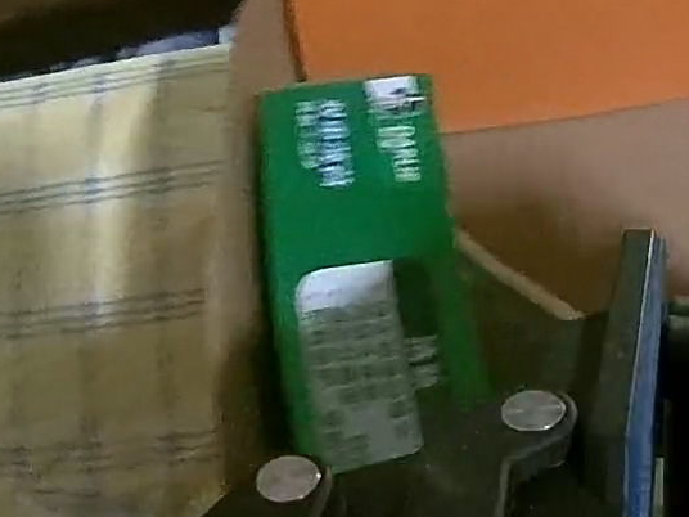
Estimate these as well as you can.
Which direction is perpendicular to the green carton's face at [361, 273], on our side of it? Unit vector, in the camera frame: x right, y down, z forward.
x=-0.14, y=-0.32, z=-0.94

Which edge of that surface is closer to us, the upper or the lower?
The lower edge

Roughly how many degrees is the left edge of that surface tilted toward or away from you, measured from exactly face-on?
Away from me by 8°

